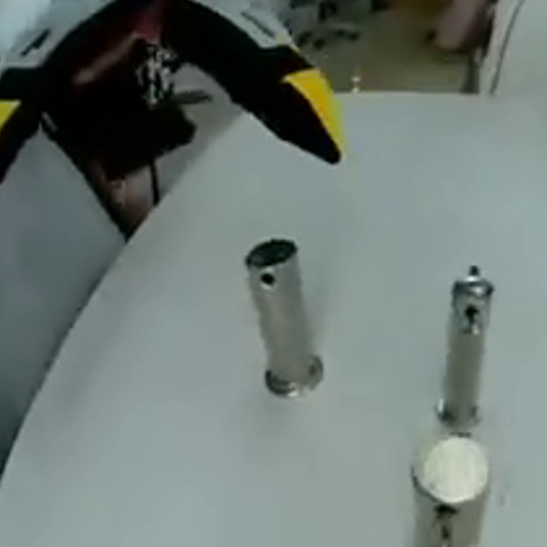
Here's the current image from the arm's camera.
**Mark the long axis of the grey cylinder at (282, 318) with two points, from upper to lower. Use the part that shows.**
(269, 240) and (298, 395)

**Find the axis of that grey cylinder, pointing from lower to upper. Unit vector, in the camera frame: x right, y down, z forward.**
[-0.18, -0.82, -0.54]

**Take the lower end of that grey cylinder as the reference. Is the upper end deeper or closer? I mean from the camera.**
closer

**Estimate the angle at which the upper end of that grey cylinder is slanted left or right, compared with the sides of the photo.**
left by 11°

